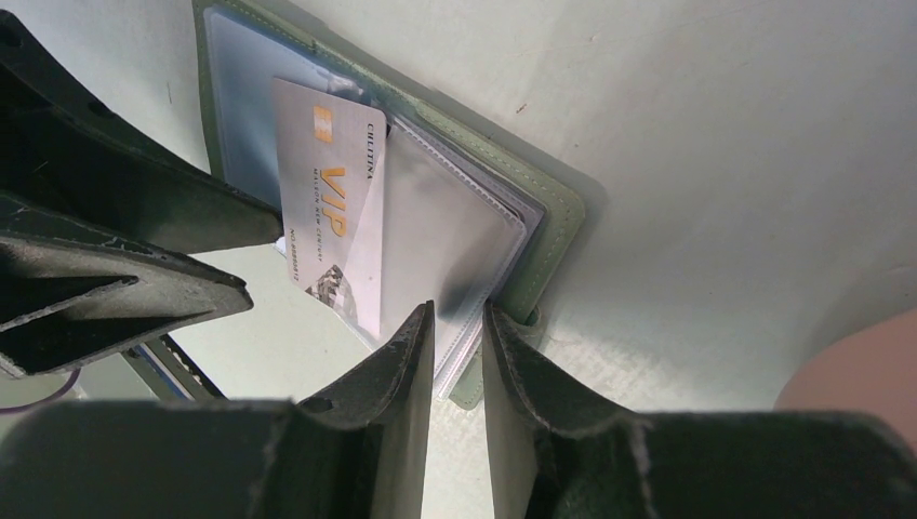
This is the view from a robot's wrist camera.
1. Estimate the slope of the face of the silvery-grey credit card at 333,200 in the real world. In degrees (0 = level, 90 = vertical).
3°
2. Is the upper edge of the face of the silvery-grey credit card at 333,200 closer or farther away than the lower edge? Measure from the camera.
Closer
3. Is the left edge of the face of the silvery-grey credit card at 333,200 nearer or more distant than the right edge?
More distant
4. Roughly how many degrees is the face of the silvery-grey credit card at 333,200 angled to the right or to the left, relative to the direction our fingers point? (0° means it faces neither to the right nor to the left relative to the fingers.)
Left by 37°
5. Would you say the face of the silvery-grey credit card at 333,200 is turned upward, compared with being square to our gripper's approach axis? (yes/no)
Yes
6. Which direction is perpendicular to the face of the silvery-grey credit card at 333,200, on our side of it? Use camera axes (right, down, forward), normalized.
(-0.57, 0.36, -0.74)
